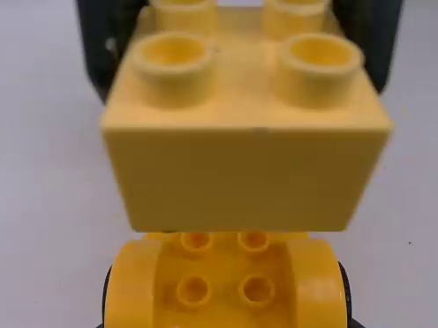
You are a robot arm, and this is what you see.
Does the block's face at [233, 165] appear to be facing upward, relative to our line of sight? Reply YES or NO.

NO

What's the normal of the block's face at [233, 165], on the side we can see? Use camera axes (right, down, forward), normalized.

[-0.01, 0.66, -0.75]

